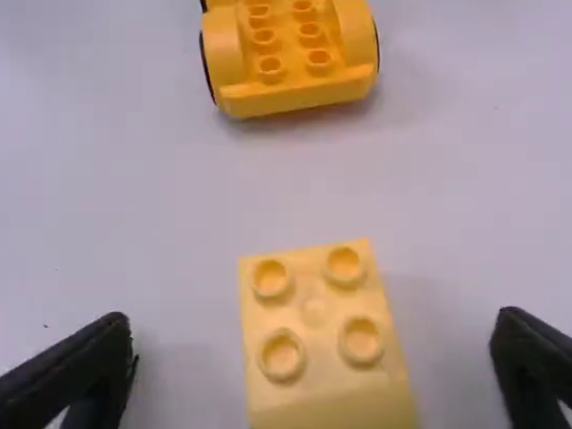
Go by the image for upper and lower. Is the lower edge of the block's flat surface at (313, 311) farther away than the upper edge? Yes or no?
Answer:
no
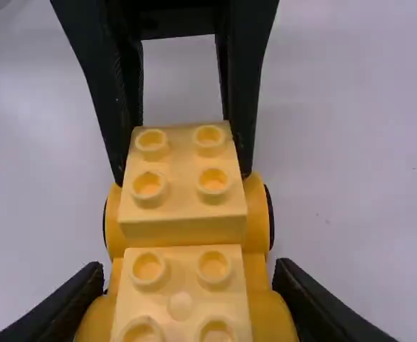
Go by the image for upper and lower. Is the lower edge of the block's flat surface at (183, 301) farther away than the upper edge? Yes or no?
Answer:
no
